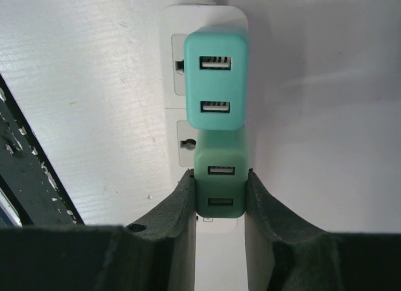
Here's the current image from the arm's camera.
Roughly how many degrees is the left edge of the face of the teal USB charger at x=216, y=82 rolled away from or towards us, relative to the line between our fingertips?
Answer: towards us by 2°
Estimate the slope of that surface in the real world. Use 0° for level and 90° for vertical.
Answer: 5°
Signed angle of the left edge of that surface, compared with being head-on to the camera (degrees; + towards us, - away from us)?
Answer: 0
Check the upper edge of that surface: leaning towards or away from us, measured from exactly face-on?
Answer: towards us
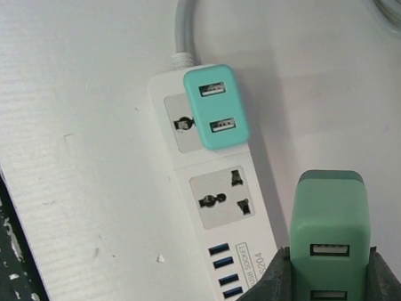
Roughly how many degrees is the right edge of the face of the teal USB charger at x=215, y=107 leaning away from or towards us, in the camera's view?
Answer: towards us by 1°
